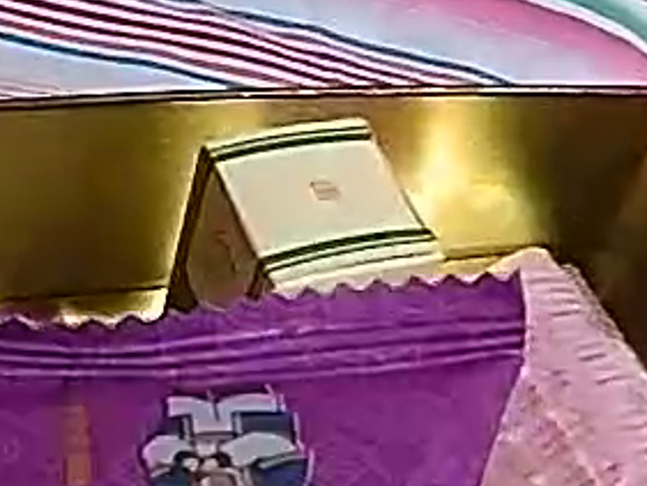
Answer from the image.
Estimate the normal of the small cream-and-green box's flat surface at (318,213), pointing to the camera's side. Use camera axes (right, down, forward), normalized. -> (0.25, -0.62, -0.75)
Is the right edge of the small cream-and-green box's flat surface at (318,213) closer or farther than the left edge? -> farther
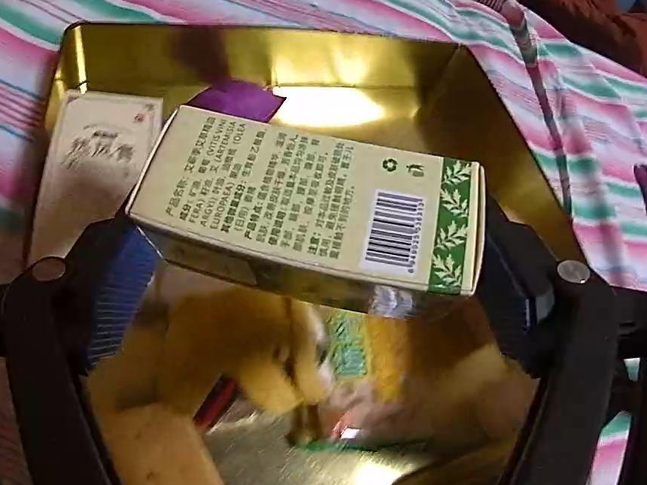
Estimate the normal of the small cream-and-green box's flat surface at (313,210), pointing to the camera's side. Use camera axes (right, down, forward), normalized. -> (0.02, -0.36, -0.93)
